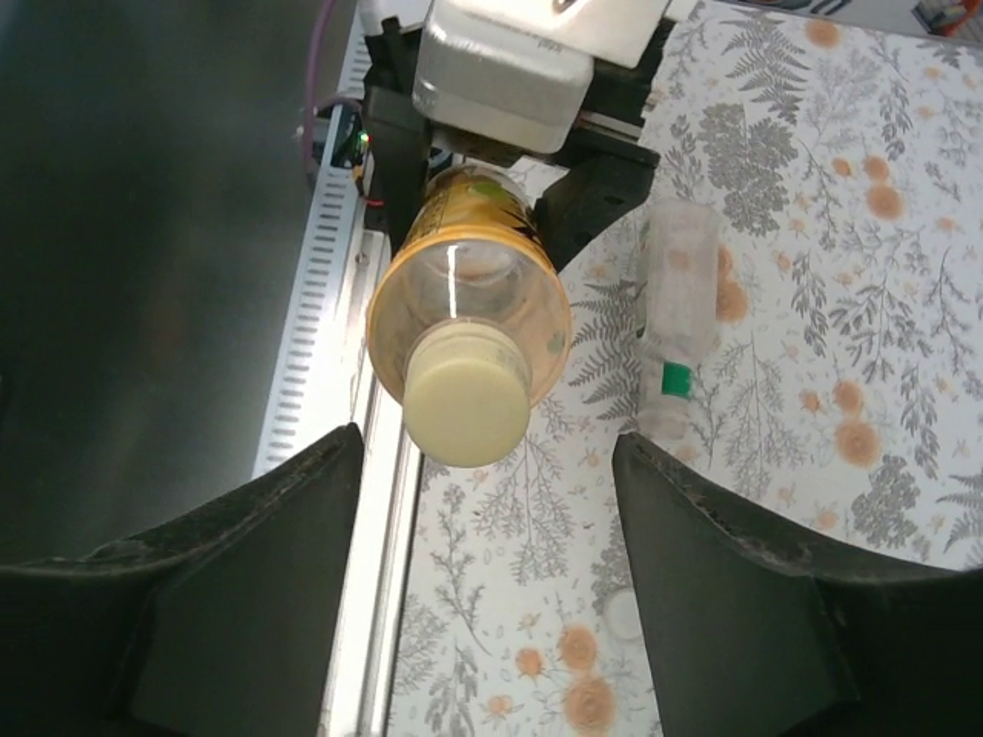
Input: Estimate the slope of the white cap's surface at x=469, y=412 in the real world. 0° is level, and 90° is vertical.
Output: 42 degrees.
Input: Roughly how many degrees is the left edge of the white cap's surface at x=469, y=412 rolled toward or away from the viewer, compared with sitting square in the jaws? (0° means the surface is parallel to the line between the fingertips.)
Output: Toward by 3 degrees.
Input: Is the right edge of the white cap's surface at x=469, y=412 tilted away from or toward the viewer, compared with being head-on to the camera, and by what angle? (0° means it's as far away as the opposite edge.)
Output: Away by 1 degree.
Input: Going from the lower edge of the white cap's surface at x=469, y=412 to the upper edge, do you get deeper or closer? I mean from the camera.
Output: Closer.
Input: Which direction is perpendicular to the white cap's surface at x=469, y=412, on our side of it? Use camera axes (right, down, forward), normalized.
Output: (0.05, 0.43, -0.90)
